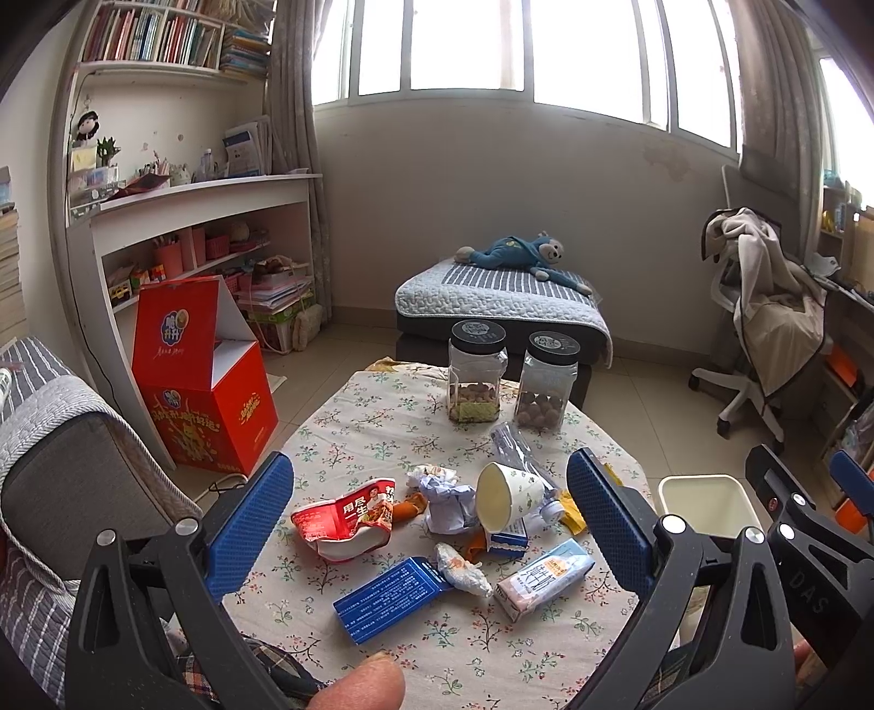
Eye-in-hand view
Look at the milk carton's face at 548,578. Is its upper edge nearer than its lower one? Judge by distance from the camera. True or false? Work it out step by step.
Normal (right, down, forward): [0.01, -0.93, -0.36]
Result: false
